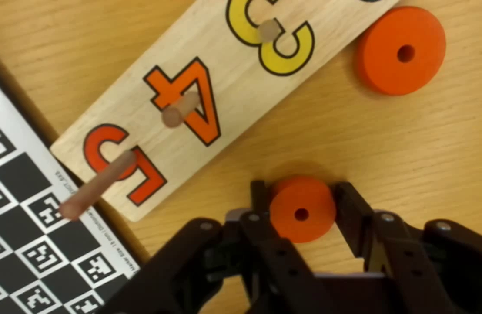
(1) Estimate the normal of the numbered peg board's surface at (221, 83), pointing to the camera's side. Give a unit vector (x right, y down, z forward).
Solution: (0.01, 0.34, -0.94)
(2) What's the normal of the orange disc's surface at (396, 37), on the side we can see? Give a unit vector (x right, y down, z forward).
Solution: (0.01, 0.35, -0.94)
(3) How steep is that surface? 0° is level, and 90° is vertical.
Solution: 1 deg.
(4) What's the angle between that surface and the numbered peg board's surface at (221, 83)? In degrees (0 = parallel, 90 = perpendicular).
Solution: 0 deg.
